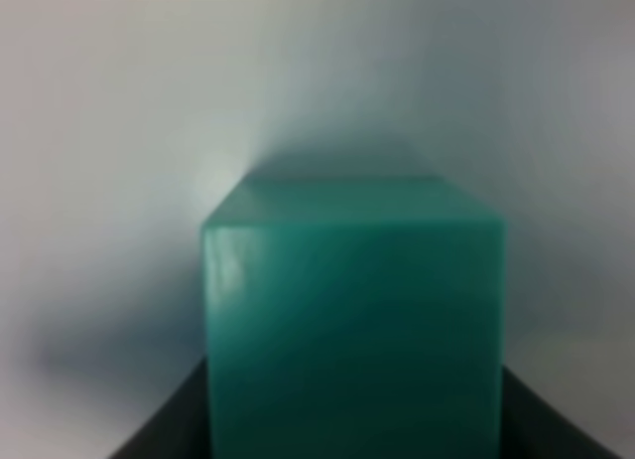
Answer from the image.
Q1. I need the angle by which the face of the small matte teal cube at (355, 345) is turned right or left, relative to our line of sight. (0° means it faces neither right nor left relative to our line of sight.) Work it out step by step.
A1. Normal (right, down, forward): (0.03, 0.22, -0.98)
Result: 5 degrees right

